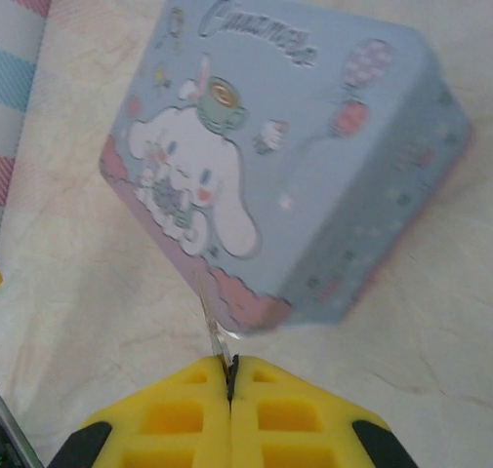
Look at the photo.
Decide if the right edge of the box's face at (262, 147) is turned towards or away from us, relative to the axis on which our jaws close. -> Towards
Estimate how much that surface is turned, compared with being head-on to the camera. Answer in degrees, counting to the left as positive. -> 40
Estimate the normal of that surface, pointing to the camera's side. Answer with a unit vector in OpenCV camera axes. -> (-0.65, -0.13, -0.75)
